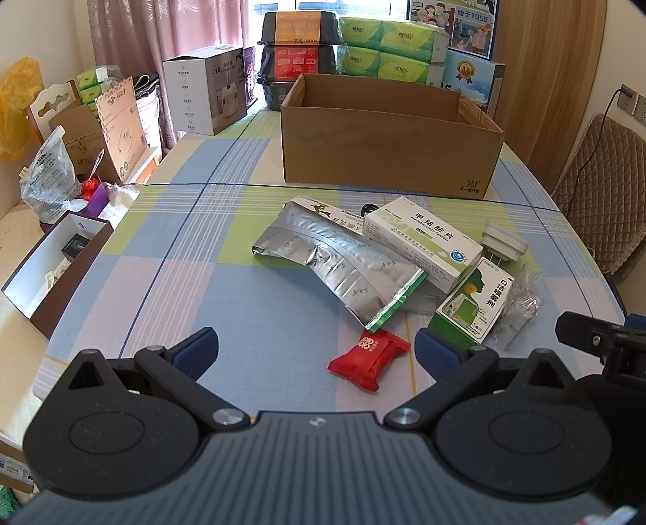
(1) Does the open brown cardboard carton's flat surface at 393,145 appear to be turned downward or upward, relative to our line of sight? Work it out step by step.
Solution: Normal (right, down, forward): x=-0.06, y=0.77, z=-0.64
Result: down
